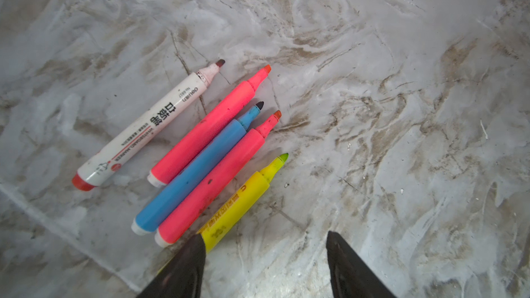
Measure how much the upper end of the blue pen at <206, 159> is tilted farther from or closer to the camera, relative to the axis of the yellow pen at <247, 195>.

Closer to the camera by 1 deg

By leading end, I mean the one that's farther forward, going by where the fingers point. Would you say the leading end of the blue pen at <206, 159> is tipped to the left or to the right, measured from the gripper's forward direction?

To the right

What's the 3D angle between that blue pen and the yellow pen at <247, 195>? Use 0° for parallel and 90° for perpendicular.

3 deg

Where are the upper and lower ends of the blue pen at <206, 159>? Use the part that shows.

<262, 102> and <135, 233>

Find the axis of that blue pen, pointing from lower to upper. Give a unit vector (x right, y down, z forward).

x=0.68, y=-0.71, z=0.17

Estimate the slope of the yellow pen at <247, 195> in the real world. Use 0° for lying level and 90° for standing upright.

2 deg

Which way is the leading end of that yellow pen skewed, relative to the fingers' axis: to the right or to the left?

To the right

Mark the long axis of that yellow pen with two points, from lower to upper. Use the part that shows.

<200, 245> and <286, 152>

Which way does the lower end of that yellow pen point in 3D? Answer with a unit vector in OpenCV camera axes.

x=-0.70, y=0.68, z=-0.20

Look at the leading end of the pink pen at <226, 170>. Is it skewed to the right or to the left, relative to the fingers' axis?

To the right

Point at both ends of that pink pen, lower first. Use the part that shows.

<157, 244> and <280, 112>

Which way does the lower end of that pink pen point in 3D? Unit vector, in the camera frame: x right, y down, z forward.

x=-0.69, y=0.71, z=-0.17

